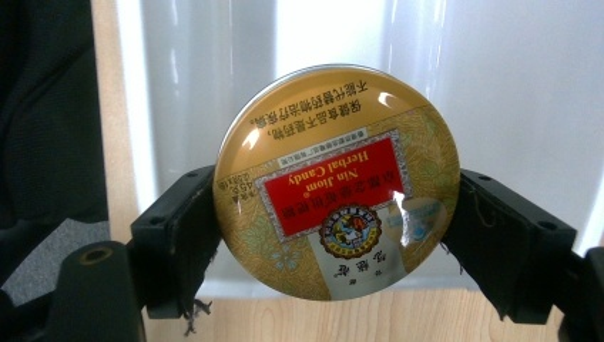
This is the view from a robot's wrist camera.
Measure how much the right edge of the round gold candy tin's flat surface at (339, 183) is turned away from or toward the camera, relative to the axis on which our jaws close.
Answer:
3 degrees away
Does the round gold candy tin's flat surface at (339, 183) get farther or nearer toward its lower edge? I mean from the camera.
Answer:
farther
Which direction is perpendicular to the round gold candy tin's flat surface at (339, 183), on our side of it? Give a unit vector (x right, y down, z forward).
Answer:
[0.05, 0.27, -0.96]
